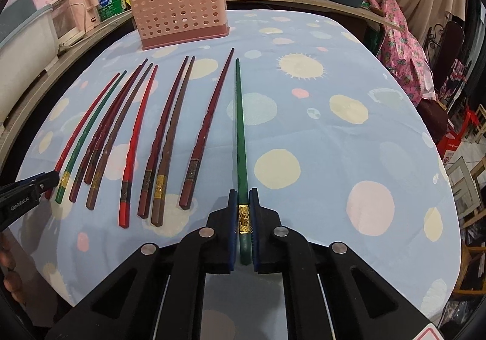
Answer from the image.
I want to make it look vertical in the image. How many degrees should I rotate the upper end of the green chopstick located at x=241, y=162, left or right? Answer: turn it right by 2 degrees
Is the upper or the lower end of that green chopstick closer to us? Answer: the lower end
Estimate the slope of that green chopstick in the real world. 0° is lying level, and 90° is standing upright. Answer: 3 degrees
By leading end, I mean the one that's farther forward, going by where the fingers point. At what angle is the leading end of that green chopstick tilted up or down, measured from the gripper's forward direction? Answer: up by 37 degrees
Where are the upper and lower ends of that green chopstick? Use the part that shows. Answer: x=237, y=58 and x=246, y=265
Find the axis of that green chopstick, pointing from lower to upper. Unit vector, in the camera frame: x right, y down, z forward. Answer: [-0.04, -0.85, 0.52]
